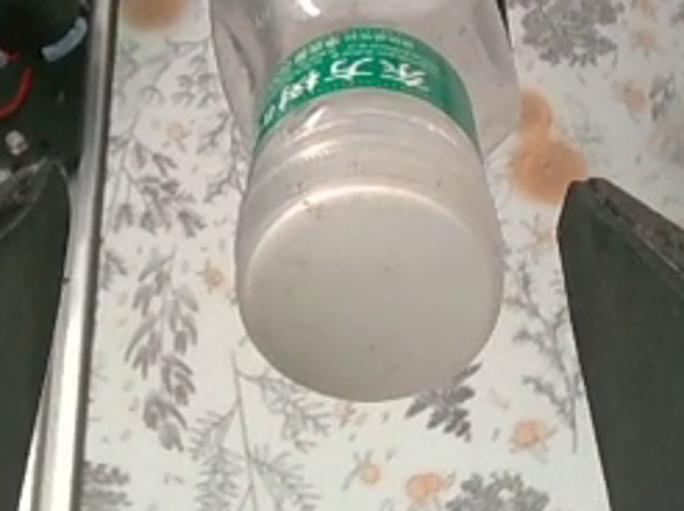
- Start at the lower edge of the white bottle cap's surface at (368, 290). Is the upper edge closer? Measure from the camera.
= Yes
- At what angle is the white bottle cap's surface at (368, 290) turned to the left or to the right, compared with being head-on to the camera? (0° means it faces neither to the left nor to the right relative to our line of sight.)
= 4 degrees to the right
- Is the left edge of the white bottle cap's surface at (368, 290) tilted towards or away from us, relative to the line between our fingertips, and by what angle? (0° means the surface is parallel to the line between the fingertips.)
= 2 degrees towards us
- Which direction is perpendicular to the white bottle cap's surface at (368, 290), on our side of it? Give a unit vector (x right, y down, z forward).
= x=0.04, y=0.53, z=-0.85
